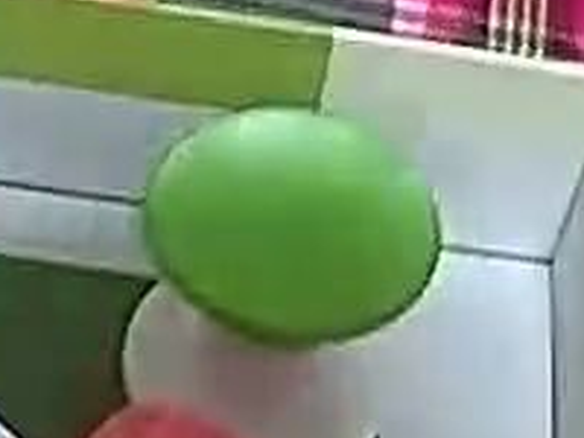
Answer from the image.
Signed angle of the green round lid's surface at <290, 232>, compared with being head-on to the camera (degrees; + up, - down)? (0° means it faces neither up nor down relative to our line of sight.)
34

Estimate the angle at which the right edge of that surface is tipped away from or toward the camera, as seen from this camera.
Away by 8°

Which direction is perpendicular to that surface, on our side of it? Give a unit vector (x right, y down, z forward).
x=0.11, y=-0.57, z=-0.82

